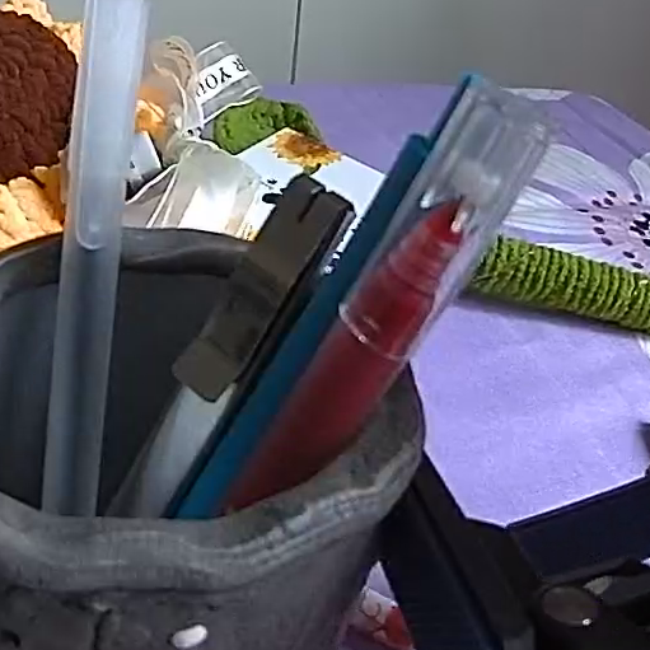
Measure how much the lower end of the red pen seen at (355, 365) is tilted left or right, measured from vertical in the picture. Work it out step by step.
Ends: lower (243, 522); upper (460, 202)
Result: 34° left
